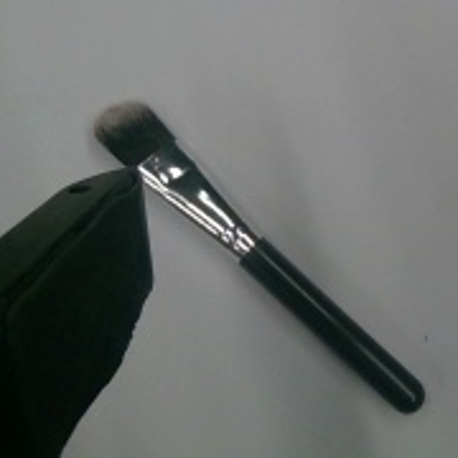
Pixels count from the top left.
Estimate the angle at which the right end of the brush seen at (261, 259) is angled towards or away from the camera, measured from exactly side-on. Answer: 5° towards.
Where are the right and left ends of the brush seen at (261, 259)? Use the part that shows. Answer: (420, 407) and (105, 111)
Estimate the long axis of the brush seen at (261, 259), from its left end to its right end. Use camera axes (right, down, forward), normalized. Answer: x=0.71, y=0.68, z=-0.15
